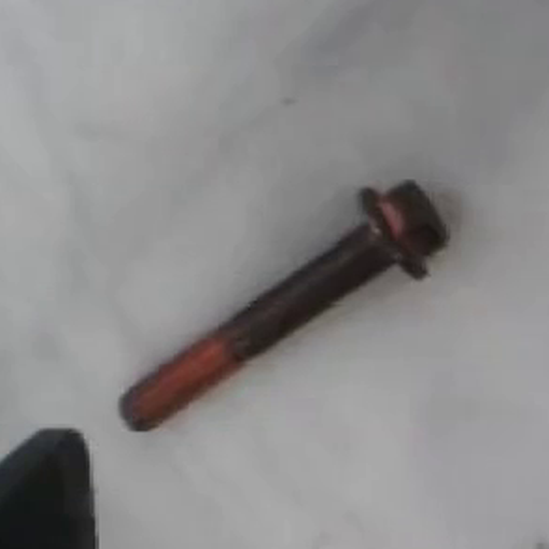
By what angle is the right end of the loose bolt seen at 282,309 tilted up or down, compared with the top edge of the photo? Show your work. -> Ends: right 434,204; left 122,420
Result: 35 degrees up
